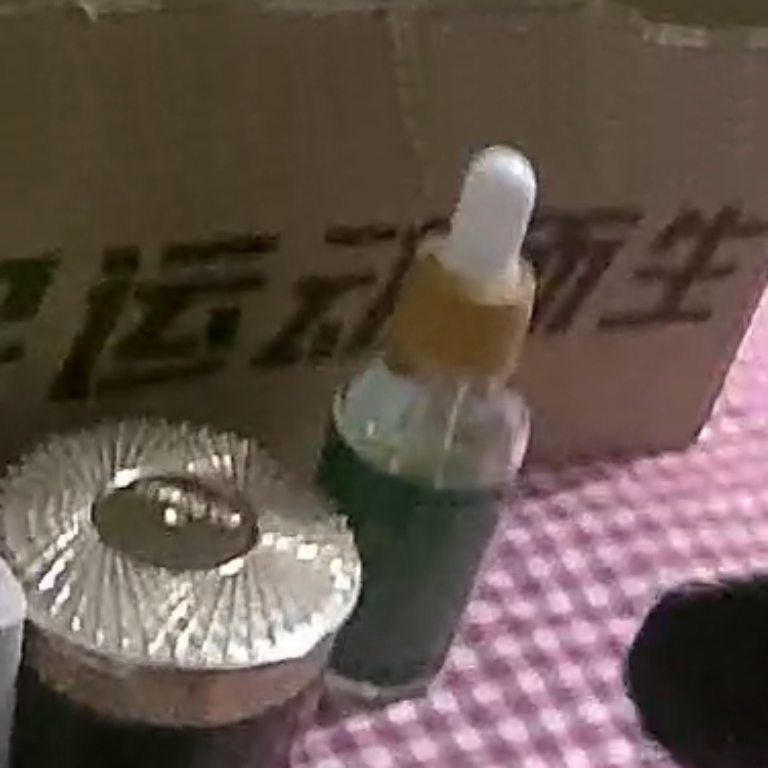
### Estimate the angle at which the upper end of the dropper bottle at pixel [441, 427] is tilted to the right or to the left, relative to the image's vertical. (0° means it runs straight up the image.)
To the right by 10°.

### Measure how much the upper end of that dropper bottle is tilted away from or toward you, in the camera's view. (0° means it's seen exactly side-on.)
Toward me by 22°.

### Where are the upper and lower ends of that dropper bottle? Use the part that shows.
[487, 144] and [386, 709]

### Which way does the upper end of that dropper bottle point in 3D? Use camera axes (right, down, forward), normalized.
[0.15, -0.93, -0.34]

